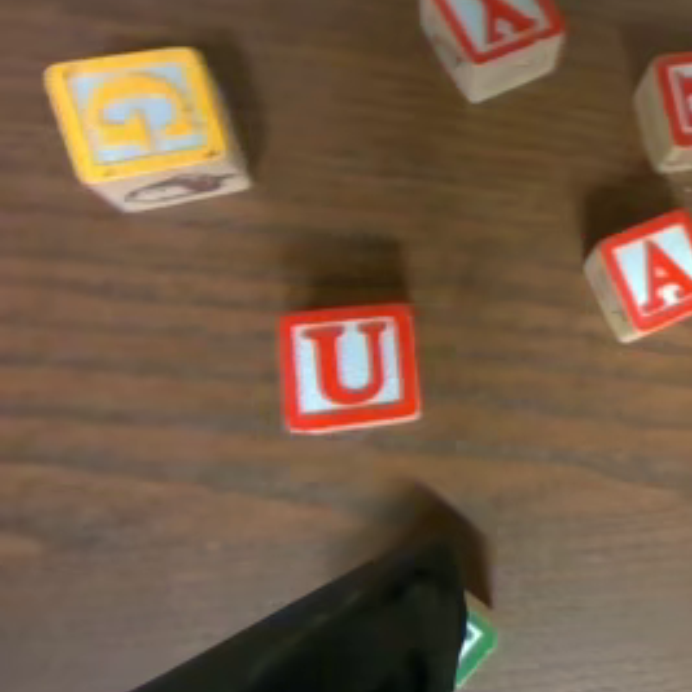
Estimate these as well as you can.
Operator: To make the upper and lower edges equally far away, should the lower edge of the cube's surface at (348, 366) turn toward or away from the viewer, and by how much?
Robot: Turn it 4° away from the viewer.
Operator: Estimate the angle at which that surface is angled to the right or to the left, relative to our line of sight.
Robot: 6° to the left.
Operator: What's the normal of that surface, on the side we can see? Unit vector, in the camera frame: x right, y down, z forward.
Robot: (-0.10, -0.10, -0.99)
